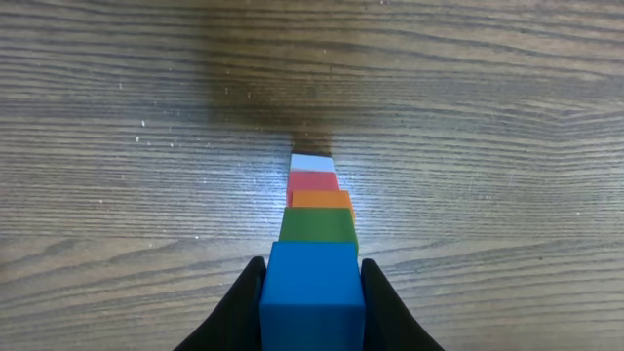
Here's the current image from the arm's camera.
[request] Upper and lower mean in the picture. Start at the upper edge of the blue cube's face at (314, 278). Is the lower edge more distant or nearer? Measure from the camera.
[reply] nearer
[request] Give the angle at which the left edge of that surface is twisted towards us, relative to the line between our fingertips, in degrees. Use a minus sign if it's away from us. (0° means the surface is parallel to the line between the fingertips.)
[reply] 0
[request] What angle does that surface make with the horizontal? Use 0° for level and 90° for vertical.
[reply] 80 degrees
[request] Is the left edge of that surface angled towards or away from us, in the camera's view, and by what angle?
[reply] 2 degrees towards
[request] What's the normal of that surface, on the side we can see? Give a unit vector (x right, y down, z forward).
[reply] x=0.02, y=-0.87, z=-0.49
